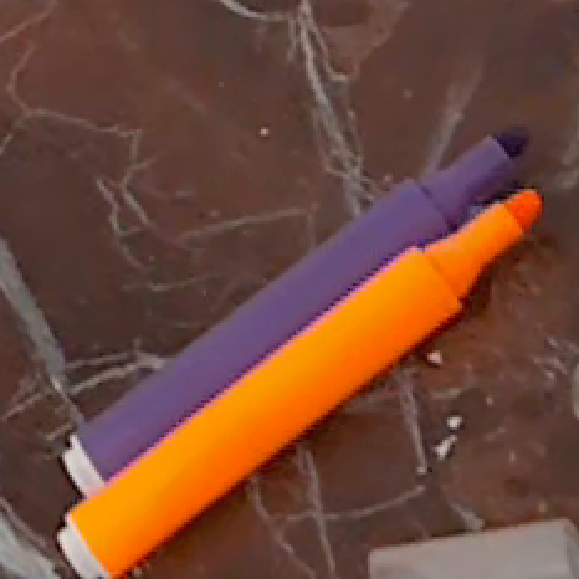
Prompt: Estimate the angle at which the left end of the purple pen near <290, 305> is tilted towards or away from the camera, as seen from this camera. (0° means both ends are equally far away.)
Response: Towards the camera by 1 deg

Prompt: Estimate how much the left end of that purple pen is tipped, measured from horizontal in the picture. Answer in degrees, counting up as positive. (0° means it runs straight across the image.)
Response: -36

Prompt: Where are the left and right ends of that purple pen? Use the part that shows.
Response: <65, 470> and <523, 134>

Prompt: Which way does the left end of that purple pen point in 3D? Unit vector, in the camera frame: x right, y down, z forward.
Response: x=-0.81, y=0.58, z=-0.02

